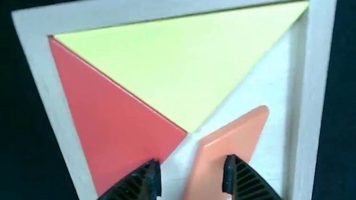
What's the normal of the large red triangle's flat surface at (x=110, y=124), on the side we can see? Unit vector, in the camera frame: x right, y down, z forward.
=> [0.00, 0.31, -0.95]
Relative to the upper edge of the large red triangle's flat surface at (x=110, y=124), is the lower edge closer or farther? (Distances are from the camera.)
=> farther
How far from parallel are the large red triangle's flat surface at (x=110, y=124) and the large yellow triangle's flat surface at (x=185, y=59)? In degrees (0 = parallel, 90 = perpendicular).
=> 2 degrees
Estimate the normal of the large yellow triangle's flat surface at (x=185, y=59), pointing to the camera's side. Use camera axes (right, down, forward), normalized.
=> [0.01, 0.28, -0.96]
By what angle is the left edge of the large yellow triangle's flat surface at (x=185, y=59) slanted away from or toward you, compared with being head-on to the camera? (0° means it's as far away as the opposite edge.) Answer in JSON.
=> {"direction": "toward", "degrees": 2}
